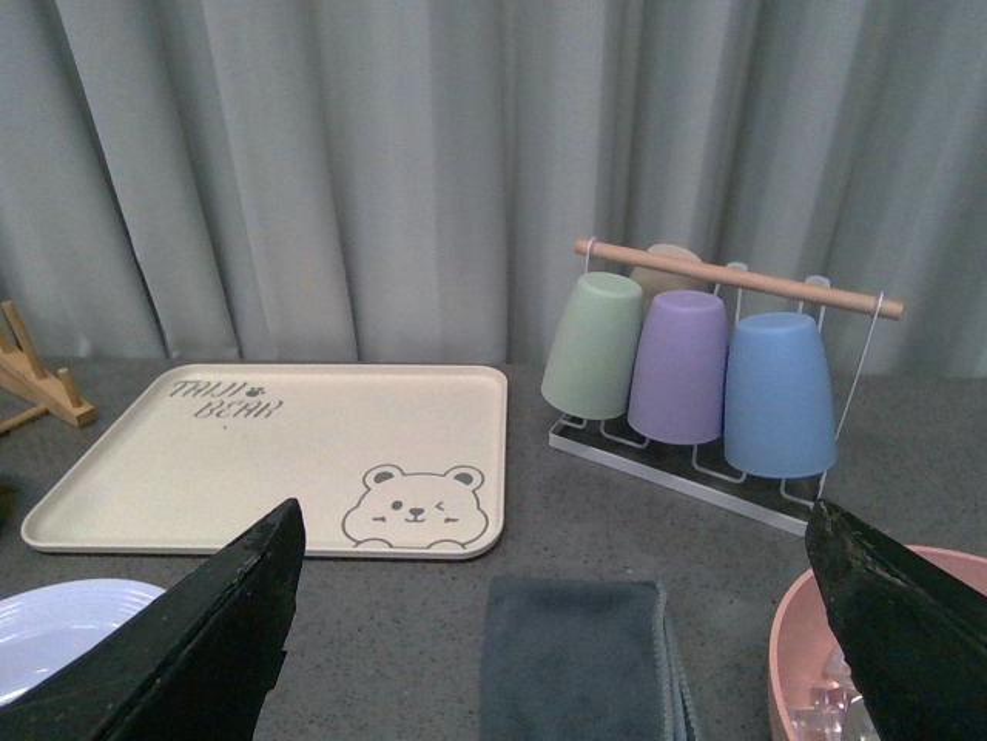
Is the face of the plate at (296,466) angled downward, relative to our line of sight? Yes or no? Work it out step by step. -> Normal (right, down, forward): (-0.02, -0.87, -0.50)
Result: no
